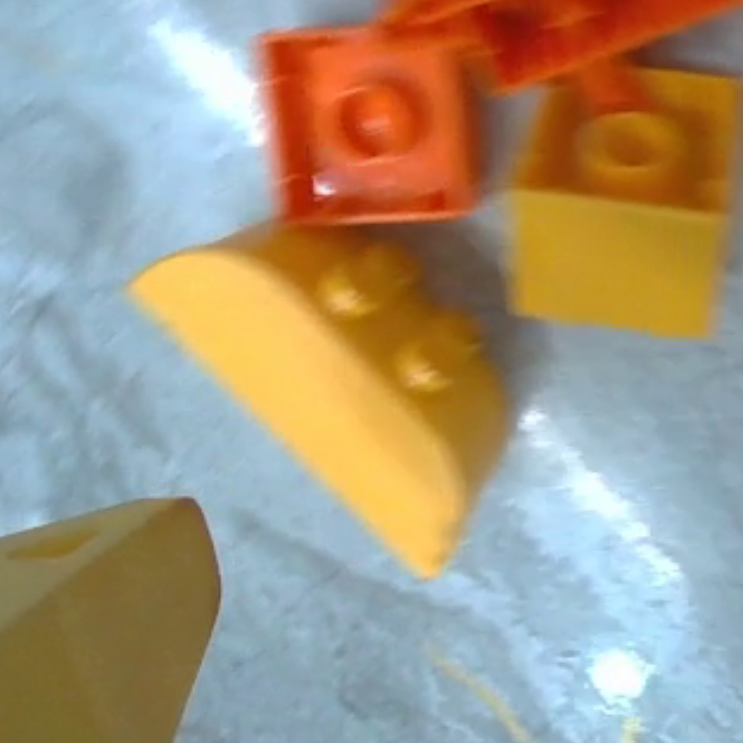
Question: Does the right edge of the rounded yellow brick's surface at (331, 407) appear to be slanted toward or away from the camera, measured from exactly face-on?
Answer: toward the camera

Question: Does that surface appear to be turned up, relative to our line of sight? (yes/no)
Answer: no

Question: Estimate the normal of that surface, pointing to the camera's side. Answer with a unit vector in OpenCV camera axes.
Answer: (-0.39, 0.37, -0.84)

